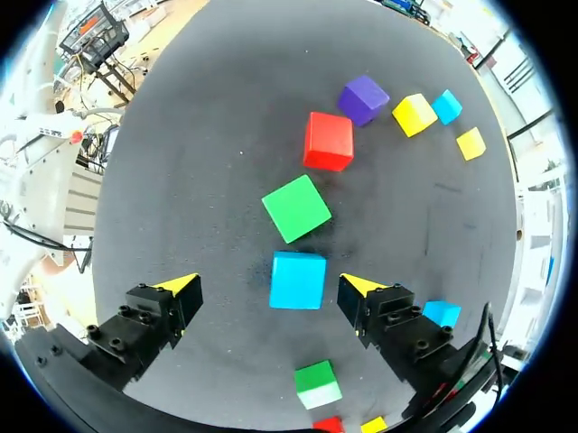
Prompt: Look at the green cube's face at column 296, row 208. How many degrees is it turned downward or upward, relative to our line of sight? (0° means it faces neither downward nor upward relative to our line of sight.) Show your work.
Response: Normal (right, down, forward): [0.05, -0.08, -1.00]
Result: Up by 7 degrees

